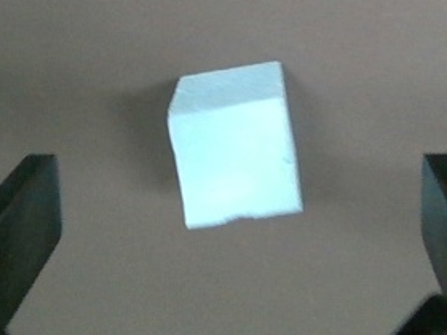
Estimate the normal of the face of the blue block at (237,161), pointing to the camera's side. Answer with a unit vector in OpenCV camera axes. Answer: x=-0.02, y=0.35, z=-0.94
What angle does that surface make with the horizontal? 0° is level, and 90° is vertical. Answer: 6°
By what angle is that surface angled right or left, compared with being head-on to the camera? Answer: 0°
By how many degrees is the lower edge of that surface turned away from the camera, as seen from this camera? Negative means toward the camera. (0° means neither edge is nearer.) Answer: 20
